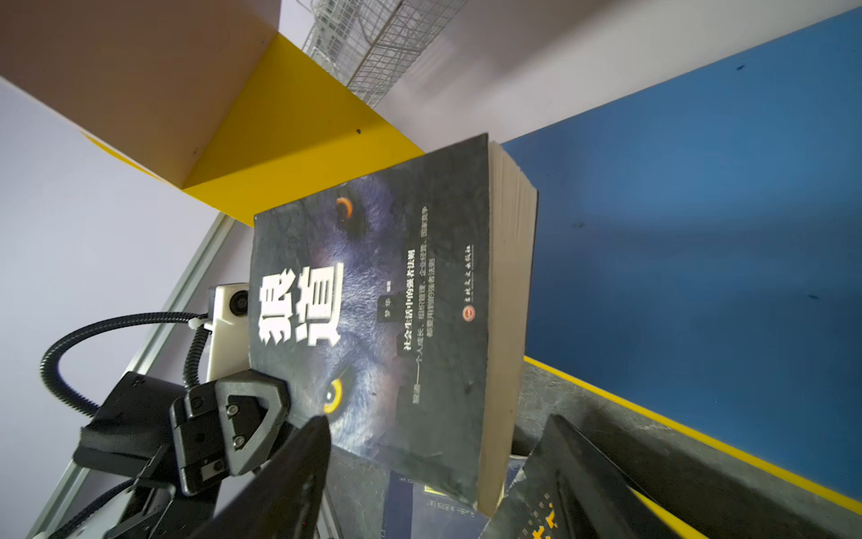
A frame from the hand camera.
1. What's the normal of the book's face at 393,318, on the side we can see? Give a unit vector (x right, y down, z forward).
[-0.63, -0.09, -0.77]
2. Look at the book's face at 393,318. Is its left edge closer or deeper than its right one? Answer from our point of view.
deeper
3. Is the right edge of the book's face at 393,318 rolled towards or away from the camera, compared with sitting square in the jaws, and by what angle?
towards the camera by 39°
